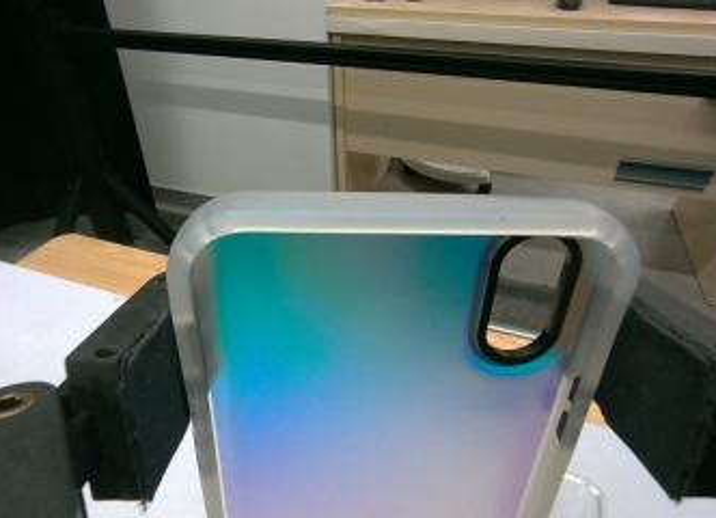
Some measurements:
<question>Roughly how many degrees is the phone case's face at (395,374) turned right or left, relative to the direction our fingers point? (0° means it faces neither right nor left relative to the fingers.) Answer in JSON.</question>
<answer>{"direction": "right", "degrees": 3}</answer>
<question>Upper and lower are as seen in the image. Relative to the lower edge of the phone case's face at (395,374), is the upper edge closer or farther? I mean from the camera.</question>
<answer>Closer.</answer>
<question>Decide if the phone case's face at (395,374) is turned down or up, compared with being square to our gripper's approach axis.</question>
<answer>Down.</answer>
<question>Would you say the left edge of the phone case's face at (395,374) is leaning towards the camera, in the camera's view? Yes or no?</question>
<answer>Yes.</answer>
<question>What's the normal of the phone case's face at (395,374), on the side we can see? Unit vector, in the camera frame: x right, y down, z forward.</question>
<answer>[0.08, 0.44, -0.90]</answer>
